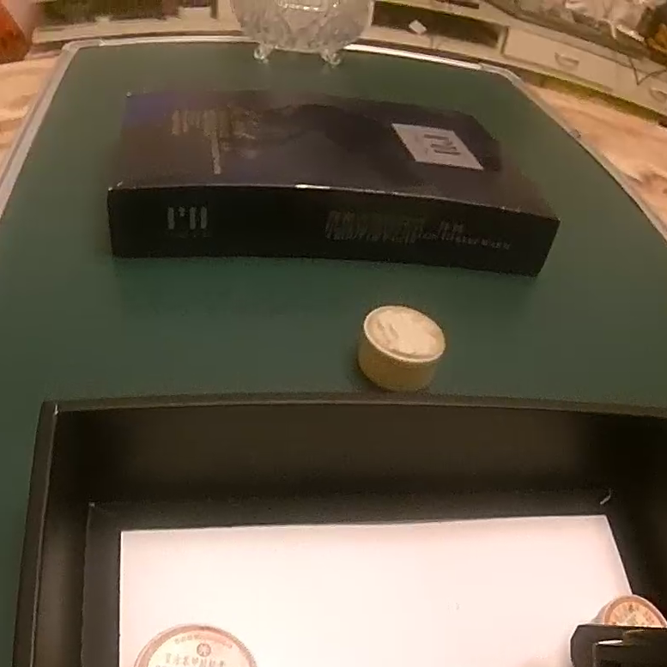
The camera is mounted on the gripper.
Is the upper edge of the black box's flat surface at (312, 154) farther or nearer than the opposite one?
farther
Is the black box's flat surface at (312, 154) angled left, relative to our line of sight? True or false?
false
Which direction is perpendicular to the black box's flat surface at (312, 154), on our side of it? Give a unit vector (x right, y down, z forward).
x=0.16, y=-0.74, z=-0.65
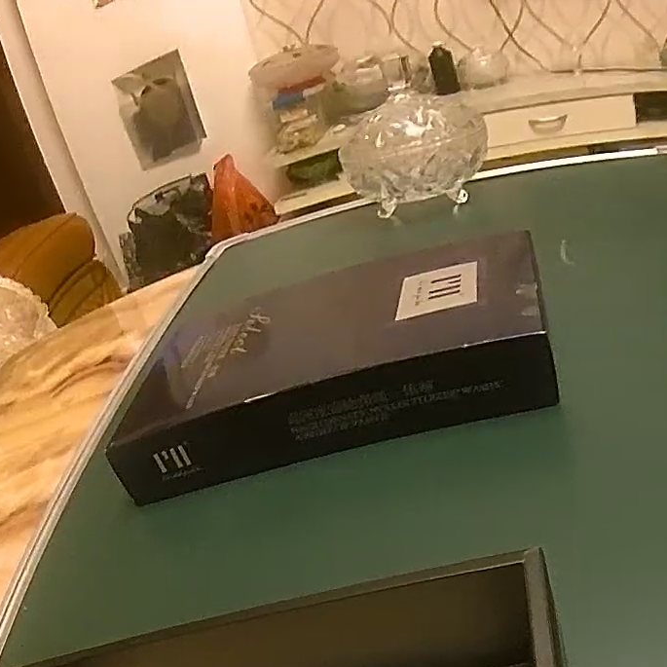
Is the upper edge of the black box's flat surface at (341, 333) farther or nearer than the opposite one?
farther
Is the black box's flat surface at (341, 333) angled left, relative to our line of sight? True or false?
true
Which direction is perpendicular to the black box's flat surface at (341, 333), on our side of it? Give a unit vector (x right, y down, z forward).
x=-0.33, y=-0.85, z=-0.42
